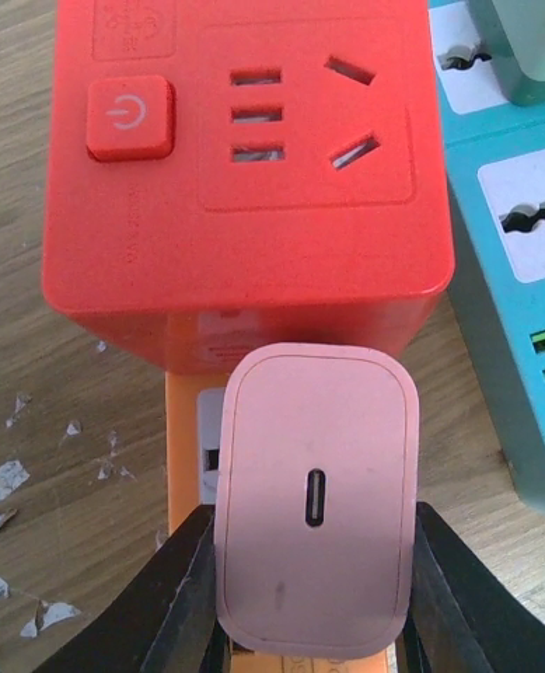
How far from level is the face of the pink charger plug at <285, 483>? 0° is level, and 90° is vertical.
4°
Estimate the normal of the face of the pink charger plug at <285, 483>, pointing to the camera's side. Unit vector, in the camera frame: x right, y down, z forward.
(-0.08, -0.12, -0.99)
